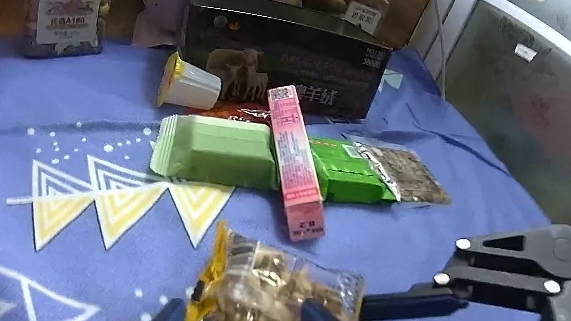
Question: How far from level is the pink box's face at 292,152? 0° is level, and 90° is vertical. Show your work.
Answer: Normal (right, down, forward): (-0.08, -0.68, -0.73)
Up: (0.34, -0.78, -0.52)
Result: 28°

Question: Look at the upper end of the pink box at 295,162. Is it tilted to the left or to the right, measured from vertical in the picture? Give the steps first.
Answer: Ends: upper 280,87; lower 309,239
Result: to the left

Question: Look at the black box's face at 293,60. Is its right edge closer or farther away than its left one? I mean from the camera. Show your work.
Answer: Normal (right, down, forward): (0.32, 0.57, -0.76)
Result: farther away

